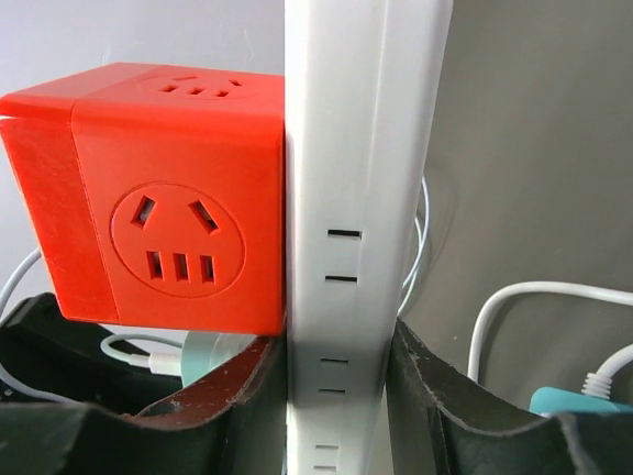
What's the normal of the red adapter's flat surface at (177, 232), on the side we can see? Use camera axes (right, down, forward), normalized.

x=-0.05, y=0.51, z=-0.86

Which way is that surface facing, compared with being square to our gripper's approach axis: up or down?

Up

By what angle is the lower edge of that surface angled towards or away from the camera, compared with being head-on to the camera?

32 deg away from the camera

